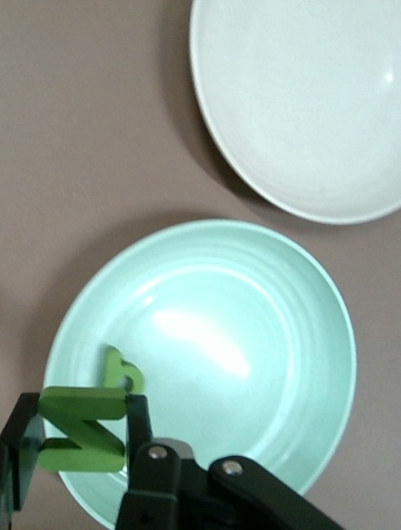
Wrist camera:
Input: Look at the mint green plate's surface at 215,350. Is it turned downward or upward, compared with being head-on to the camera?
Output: Downward
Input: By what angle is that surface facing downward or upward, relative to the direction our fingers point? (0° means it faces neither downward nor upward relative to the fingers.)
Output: Downward by 2 deg
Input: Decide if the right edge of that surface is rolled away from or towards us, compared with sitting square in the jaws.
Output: Away from us
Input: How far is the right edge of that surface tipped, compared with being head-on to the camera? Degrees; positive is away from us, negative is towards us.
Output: 27
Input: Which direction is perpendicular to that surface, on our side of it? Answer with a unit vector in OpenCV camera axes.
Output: x=0.42, y=0.10, z=-0.90
